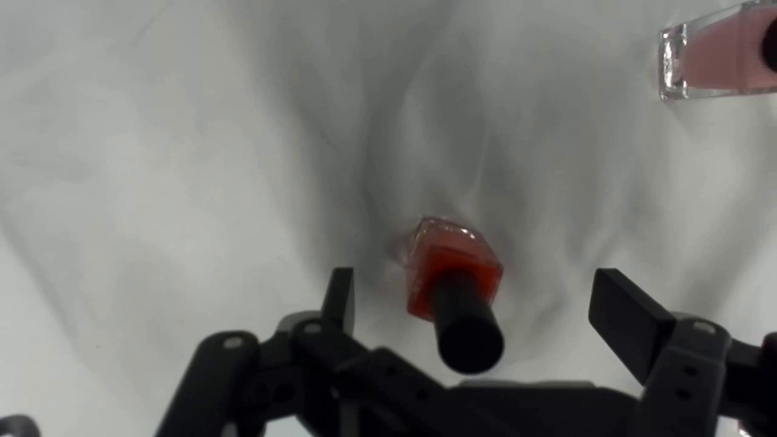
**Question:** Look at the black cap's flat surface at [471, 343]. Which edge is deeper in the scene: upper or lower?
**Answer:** the lower edge

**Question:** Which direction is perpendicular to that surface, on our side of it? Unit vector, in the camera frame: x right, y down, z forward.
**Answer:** x=-0.11, y=0.12, z=-0.99

